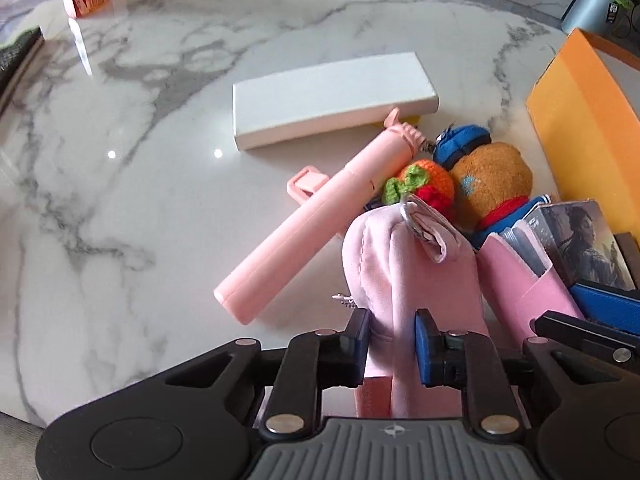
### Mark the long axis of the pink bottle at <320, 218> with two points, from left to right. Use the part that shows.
<228, 311> and <416, 128>

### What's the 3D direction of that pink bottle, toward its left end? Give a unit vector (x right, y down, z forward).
x=-0.68, y=0.68, z=-0.26

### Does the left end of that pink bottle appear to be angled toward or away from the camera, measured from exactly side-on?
Toward the camera

